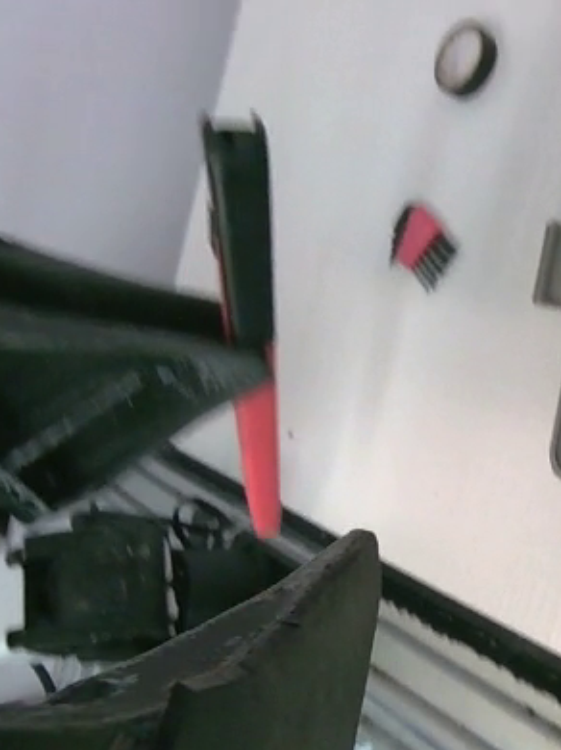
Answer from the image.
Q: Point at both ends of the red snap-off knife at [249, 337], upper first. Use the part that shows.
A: [233, 118] and [266, 537]
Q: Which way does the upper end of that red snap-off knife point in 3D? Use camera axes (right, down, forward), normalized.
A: (-0.03, -0.83, -0.55)
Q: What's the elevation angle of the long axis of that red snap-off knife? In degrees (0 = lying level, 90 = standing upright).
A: 27°.
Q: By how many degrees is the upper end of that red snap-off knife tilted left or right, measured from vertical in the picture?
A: Left by 5°.
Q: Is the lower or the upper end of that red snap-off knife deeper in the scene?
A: Lower.
